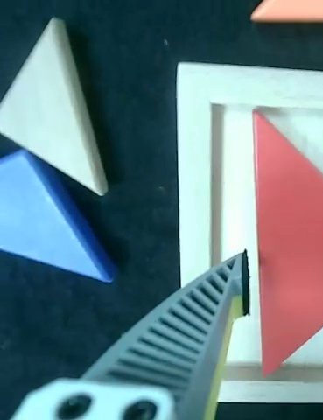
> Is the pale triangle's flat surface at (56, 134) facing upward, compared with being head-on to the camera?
No.
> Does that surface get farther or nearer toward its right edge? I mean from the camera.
Nearer.
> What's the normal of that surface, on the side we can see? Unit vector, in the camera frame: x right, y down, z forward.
(-0.19, 0.34, -0.92)
